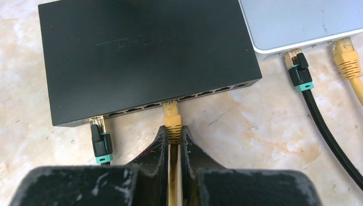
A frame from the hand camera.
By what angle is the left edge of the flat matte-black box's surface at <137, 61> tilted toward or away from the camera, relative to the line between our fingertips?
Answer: away by 1°
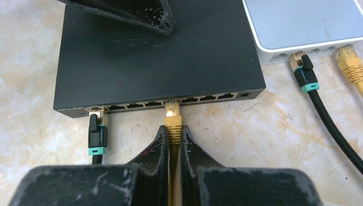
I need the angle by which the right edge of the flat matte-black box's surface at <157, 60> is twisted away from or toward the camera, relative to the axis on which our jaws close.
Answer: toward by 1°
